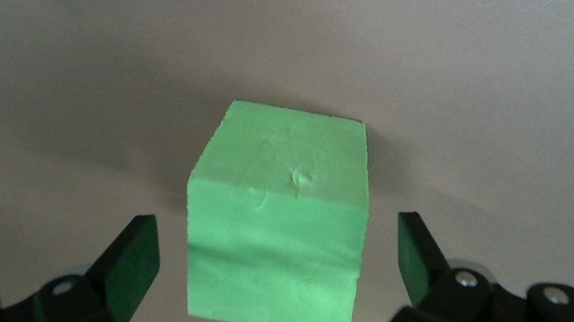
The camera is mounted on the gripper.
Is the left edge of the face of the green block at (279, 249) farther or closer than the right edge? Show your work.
Normal (right, down, forward): [-0.11, 0.50, -0.86]
Result: farther
